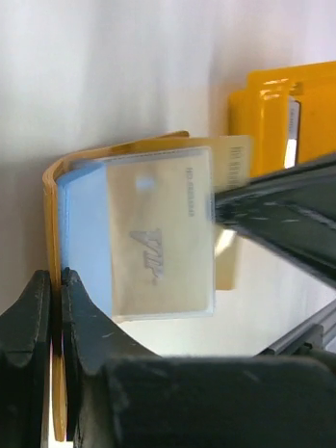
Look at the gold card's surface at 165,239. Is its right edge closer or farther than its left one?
farther
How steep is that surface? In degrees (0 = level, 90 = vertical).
46°
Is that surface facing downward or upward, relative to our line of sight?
downward
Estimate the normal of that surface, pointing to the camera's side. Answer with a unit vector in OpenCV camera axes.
x=0.21, y=0.13, z=-0.97
